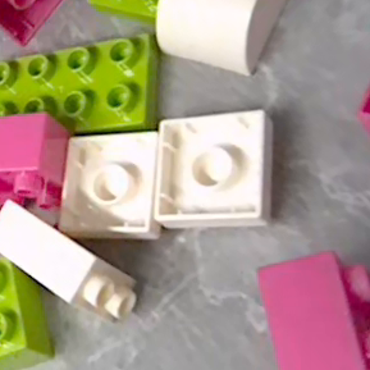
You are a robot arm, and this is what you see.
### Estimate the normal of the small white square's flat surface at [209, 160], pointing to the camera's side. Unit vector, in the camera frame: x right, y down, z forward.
[-0.34, -0.22, -0.92]

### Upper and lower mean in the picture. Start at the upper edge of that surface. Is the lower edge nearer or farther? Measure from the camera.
nearer

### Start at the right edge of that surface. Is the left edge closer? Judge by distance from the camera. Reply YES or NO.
NO

